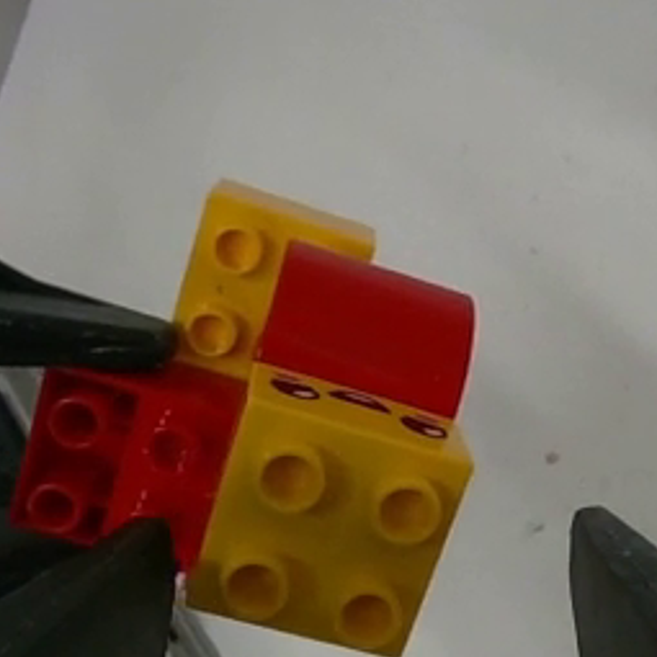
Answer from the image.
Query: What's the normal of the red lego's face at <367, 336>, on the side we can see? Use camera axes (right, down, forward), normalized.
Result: (0.09, -0.33, -0.94)
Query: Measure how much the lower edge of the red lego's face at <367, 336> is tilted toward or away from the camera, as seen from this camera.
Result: 19 degrees toward the camera
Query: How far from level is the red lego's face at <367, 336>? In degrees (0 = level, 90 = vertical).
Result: 55 degrees
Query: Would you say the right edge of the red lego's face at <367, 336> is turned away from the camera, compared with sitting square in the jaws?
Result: Yes
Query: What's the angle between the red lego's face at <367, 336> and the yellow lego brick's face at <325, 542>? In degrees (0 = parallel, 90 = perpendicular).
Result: 25 degrees
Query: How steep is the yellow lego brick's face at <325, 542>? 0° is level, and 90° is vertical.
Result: 50 degrees
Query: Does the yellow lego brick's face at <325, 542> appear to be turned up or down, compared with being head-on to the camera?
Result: Down
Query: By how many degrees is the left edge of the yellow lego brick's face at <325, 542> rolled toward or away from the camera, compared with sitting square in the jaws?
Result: 5 degrees toward the camera
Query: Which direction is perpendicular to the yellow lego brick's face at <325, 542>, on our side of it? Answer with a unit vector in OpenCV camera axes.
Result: (0.01, 0.09, -1.00)
